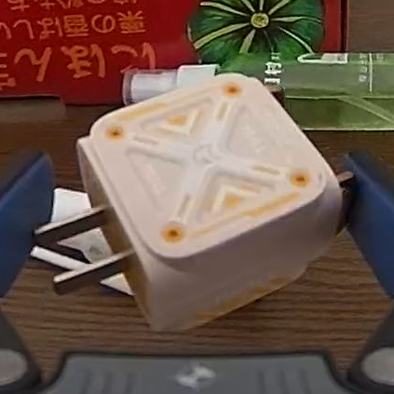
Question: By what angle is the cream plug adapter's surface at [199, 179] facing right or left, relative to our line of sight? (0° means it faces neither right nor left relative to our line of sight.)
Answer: 2 degrees left

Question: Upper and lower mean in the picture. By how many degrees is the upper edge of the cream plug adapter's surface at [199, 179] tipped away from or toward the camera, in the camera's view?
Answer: 37 degrees away

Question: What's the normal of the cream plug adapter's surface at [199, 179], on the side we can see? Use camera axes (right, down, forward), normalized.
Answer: (-0.03, -0.58, -0.82)

